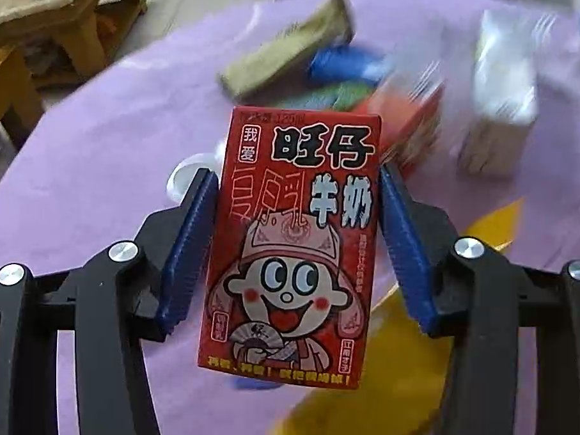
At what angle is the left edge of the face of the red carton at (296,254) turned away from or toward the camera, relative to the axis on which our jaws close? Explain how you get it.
Normal (right, down, forward): x=-0.12, y=-0.15, z=-0.98
Line between the fingertips: x=1.00, y=0.00, z=0.00
Result: Away by 7 degrees.
